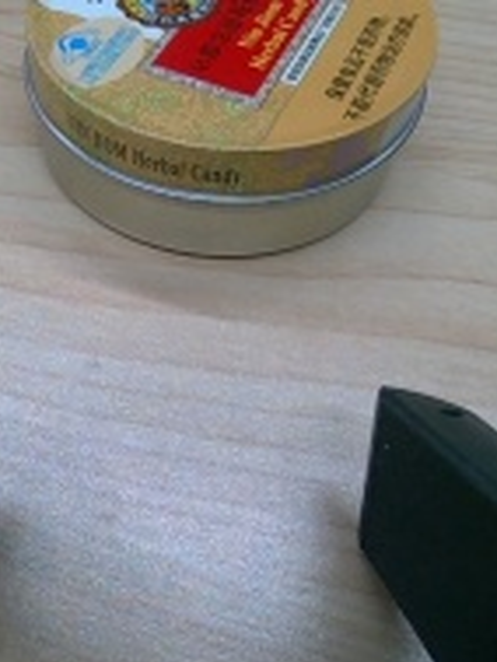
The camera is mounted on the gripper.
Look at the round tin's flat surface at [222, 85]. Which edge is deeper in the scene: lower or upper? Upper
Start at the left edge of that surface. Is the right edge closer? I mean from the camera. No
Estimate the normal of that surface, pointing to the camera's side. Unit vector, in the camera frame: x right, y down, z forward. (0.14, -0.56, -0.81)
